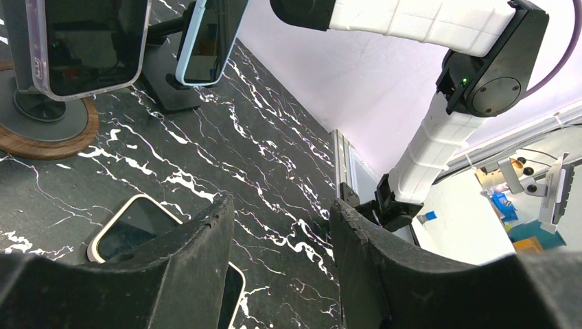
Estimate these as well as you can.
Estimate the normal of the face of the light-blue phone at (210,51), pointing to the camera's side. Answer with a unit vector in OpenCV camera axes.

(0.81, 0.55, -0.21)

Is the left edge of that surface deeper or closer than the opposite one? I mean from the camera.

closer

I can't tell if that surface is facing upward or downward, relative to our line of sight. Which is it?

downward

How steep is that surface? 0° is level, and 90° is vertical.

62 degrees

